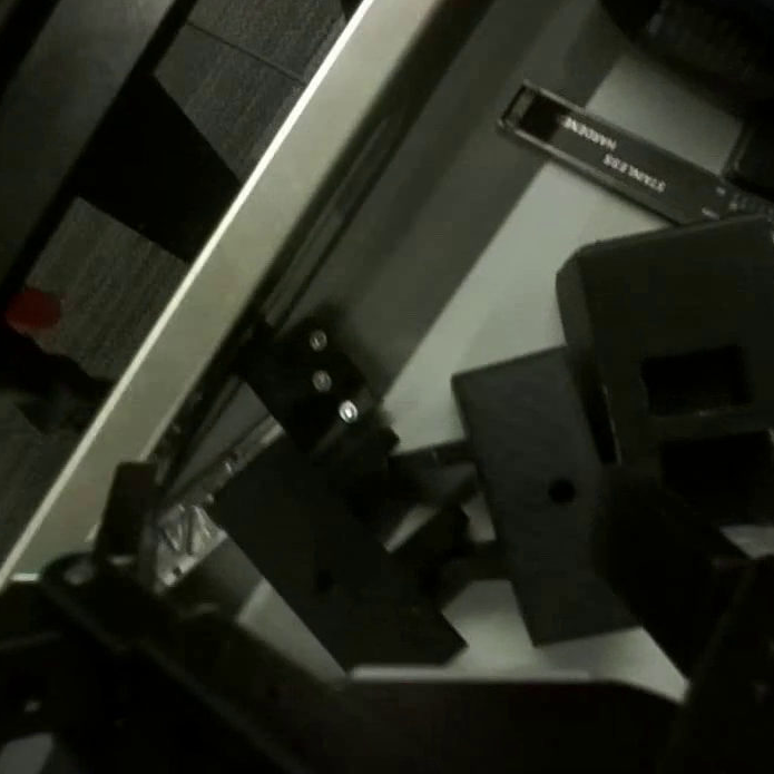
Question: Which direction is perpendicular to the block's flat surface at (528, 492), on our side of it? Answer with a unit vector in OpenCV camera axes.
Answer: x=-0.07, y=-0.01, z=-1.00

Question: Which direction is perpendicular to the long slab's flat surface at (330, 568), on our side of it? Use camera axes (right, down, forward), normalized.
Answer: x=0.12, y=-0.03, z=-0.99

